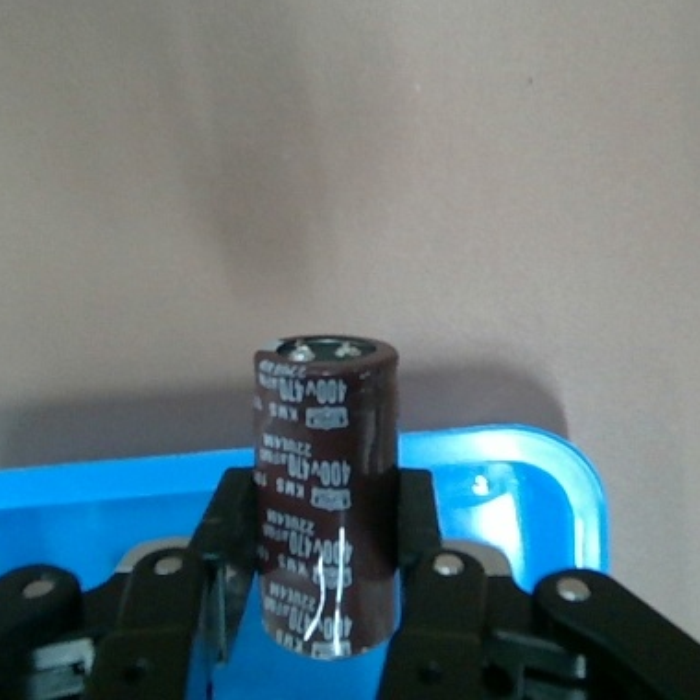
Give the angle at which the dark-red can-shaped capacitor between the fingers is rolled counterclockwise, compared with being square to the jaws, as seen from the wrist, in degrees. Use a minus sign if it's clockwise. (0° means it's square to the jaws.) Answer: -1
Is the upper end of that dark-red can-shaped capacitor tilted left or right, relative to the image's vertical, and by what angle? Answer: 0 deg
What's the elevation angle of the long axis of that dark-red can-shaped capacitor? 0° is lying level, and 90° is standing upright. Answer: 4 deg
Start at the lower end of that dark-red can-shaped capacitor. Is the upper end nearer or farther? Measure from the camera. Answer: nearer
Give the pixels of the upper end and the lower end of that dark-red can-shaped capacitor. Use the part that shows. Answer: <322, 336> and <324, 659>
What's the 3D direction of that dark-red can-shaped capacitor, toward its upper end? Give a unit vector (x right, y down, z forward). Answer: x=0.00, y=-0.97, z=-0.25
